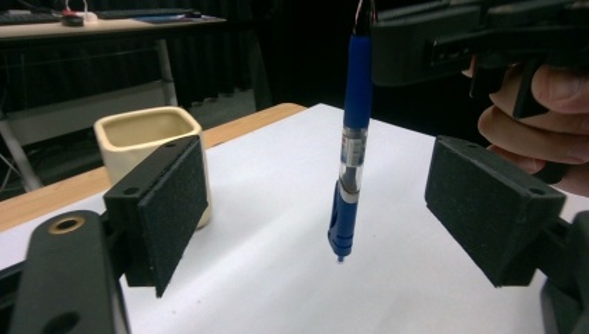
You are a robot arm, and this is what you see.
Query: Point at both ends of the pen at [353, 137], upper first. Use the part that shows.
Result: [368, 0] and [340, 262]
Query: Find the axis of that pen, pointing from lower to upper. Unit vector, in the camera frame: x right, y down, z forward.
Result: (-0.01, -0.83, -0.55)
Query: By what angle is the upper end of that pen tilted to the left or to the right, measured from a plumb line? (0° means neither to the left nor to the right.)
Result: 1 deg left.
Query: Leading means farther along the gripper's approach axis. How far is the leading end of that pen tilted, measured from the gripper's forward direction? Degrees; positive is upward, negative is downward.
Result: -74
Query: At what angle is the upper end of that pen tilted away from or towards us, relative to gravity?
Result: 3 deg towards.
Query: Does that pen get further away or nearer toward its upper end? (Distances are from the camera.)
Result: Nearer.
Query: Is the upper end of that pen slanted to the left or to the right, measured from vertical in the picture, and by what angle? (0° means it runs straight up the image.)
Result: 6 deg right.
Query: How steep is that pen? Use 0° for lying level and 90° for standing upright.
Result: 87 deg.
